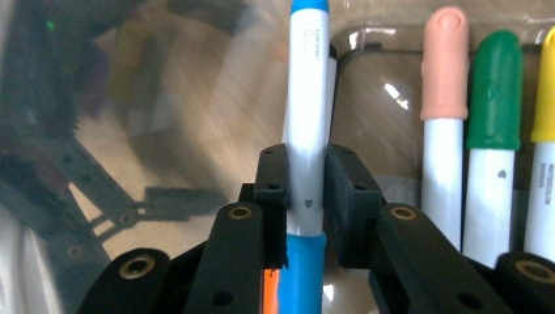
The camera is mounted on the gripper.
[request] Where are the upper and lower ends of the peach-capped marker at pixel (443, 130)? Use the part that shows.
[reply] (447, 7) and (439, 246)
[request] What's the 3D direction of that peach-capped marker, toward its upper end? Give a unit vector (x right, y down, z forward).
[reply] x=0.04, y=-1.00, z=0.01
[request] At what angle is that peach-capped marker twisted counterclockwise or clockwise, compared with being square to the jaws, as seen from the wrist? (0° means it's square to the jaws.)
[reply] clockwise by 2 degrees
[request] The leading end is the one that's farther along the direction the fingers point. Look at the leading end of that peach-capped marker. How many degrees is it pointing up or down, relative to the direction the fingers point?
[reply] up by 71 degrees
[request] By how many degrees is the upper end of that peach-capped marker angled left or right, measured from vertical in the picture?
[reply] right by 2 degrees
